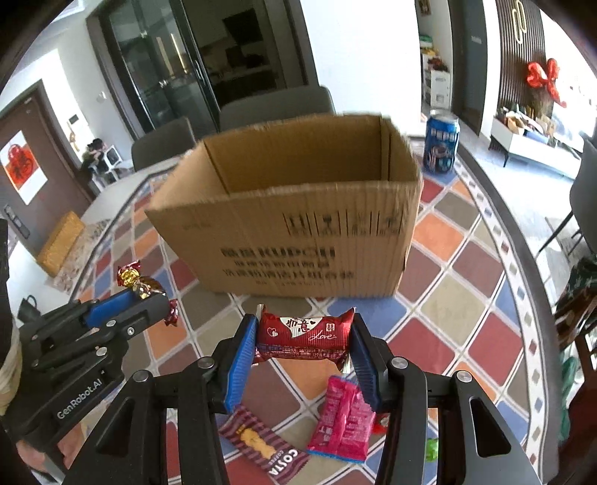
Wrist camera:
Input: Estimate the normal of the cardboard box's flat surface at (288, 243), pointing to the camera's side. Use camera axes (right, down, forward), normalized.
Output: (-0.14, 0.77, -0.62)
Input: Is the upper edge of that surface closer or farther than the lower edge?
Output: closer
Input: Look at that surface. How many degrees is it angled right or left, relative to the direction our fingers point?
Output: left by 10 degrees
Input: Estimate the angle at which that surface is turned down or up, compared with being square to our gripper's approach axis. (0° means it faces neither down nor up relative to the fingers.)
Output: down by 40 degrees
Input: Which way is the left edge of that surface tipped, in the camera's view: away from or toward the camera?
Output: away from the camera
